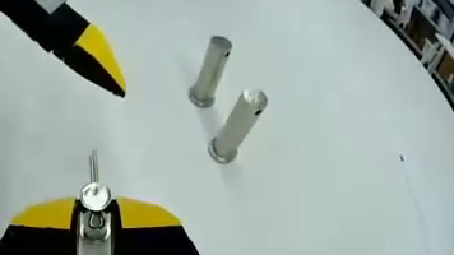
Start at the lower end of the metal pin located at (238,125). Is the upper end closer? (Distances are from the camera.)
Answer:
Yep
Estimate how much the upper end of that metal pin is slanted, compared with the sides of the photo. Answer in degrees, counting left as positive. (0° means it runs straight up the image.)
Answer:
-32
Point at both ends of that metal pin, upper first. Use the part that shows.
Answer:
(258,89) and (215,160)
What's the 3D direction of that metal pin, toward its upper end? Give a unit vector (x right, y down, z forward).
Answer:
(0.38, -0.62, -0.69)
